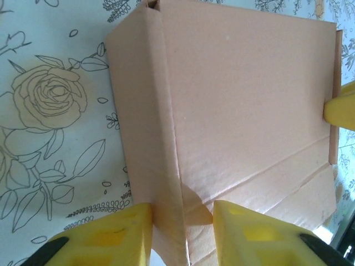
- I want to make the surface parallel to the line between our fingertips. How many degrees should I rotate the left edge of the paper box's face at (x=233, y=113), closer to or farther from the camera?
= Turn it farther from the camera by 37 degrees
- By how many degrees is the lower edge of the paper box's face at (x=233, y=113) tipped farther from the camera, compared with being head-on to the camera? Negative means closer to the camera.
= 3
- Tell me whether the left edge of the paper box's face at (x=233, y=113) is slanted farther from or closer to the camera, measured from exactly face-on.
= Closer to the camera
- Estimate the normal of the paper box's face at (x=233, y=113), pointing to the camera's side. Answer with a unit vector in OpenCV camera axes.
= x=0.58, y=0.10, z=-0.81
